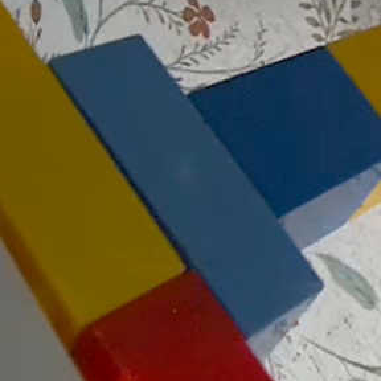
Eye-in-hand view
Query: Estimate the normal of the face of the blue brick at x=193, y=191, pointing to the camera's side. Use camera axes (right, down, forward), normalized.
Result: [0.37, -0.45, -0.81]
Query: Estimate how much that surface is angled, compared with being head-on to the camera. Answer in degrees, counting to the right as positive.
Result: 24
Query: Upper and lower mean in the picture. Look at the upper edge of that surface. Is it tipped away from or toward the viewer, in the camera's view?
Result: away
